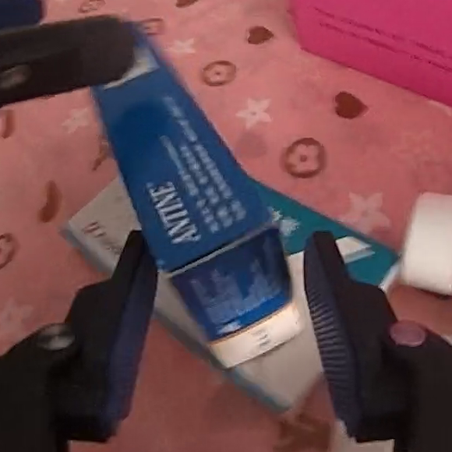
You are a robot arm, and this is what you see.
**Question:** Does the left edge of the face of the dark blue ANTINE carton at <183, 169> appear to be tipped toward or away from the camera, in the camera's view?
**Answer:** Away from the camera

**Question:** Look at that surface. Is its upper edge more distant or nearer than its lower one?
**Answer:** More distant

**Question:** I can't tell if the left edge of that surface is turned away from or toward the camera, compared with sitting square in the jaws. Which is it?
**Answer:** Away from the camera

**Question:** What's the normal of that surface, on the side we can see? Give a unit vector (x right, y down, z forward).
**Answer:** (-0.22, -0.54, -0.81)

